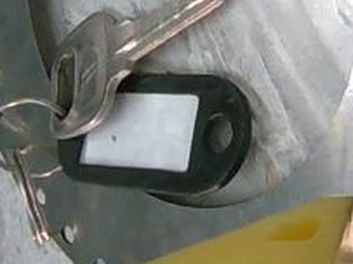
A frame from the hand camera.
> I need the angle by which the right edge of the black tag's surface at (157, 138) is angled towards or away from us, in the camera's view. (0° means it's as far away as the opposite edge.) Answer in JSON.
{"direction": "towards", "degrees": 47}
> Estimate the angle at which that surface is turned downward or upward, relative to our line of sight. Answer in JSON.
{"direction": "up", "degrees": 5}
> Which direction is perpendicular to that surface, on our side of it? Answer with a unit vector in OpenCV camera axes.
x=-0.71, y=-0.07, z=-0.70
